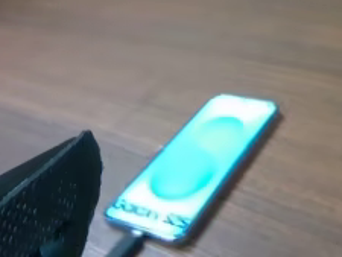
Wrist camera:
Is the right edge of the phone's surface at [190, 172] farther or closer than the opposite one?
closer

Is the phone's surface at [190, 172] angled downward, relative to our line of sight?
no

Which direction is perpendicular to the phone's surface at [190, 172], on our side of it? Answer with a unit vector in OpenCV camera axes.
[-0.26, -0.78, -0.56]

